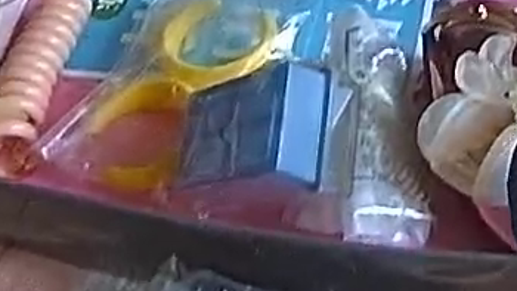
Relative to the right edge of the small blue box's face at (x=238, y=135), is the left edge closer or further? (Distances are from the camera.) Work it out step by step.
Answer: Normal (right, down, forward): [-0.74, -0.29, -0.60]
Result: further
